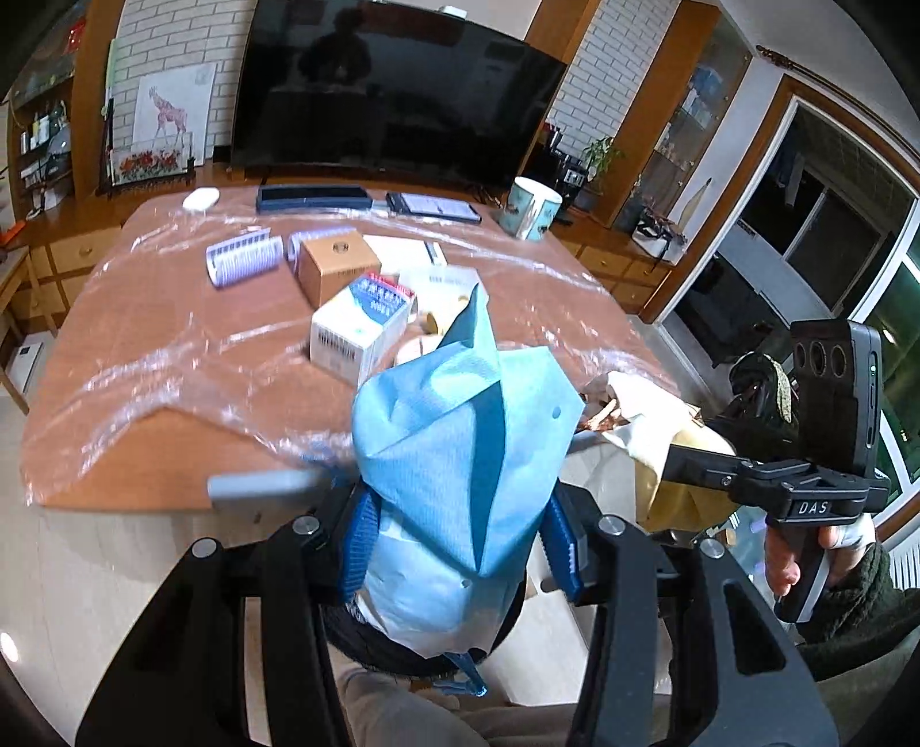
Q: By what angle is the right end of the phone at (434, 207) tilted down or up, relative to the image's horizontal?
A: Down by 9°
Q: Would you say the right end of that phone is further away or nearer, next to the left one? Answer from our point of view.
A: Further away
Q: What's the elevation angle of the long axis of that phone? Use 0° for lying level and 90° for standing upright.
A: 0°
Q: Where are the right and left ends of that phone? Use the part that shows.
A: (482, 215) and (385, 201)
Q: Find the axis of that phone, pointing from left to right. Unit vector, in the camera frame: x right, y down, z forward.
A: (0.90, -0.03, 0.43)
